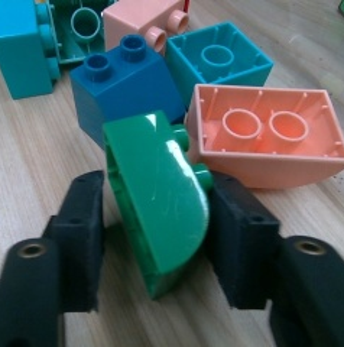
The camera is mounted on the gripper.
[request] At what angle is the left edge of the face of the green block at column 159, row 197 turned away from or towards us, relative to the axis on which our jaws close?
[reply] 0 deg
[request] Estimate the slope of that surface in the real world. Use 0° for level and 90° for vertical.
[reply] 3 deg
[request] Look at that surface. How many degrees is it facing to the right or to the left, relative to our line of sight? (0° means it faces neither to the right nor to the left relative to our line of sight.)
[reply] To the right by 6 deg
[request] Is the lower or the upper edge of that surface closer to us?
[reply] The lower edge
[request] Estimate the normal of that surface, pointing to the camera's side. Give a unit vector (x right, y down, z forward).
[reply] (0.13, -0.48, -0.87)
